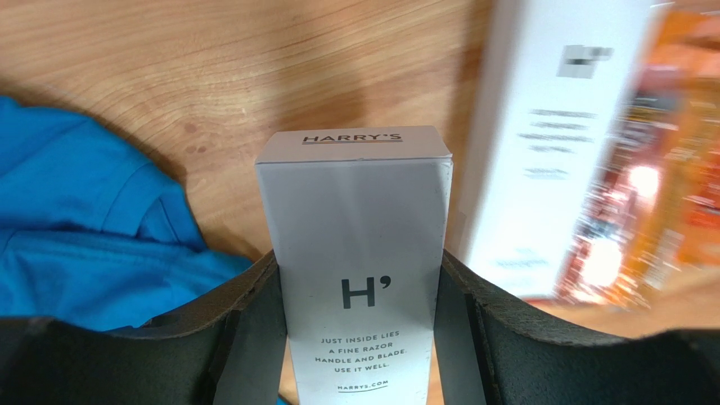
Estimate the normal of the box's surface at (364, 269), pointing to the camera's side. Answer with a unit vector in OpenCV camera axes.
[0.05, 0.47, -0.88]
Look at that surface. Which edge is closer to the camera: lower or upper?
upper
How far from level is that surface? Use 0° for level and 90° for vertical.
3 deg
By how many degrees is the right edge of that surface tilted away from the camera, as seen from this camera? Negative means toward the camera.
5
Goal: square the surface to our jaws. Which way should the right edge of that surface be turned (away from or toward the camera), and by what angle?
turn it toward the camera by 4 deg
